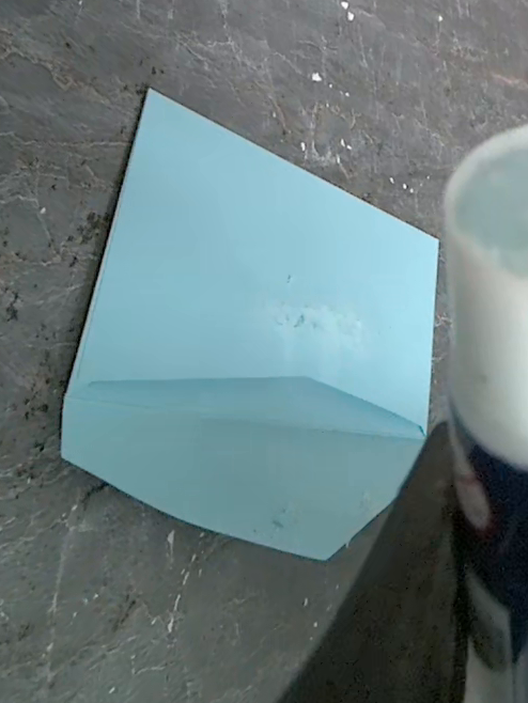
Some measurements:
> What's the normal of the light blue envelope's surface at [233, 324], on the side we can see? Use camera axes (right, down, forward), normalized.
(0.72, -0.06, -0.69)
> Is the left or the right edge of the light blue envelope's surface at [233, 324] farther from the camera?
The right edge
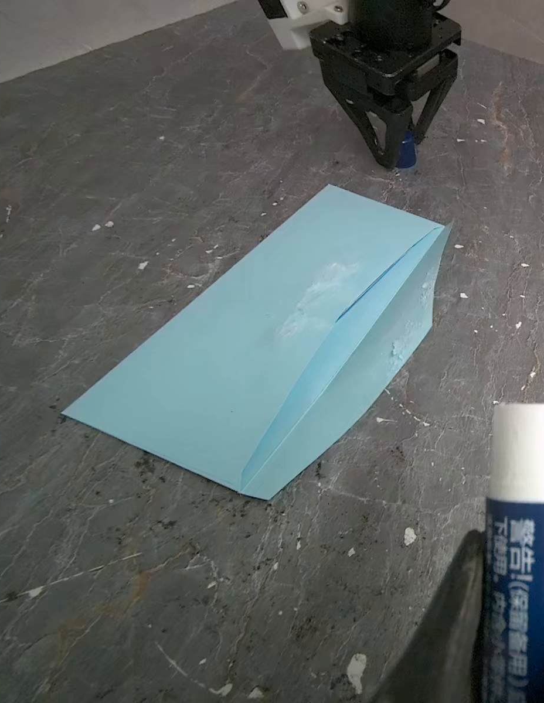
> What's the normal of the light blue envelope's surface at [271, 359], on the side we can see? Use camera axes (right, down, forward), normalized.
(-0.37, -0.57, -0.74)
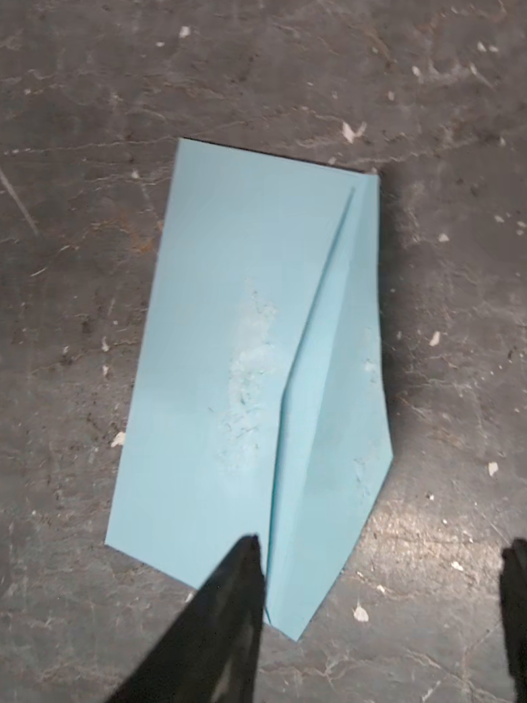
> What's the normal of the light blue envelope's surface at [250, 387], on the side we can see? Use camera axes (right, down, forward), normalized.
(-0.48, 0.10, -0.87)
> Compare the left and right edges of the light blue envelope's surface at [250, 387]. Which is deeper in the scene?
The left edge
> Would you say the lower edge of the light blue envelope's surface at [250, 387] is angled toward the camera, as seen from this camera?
No
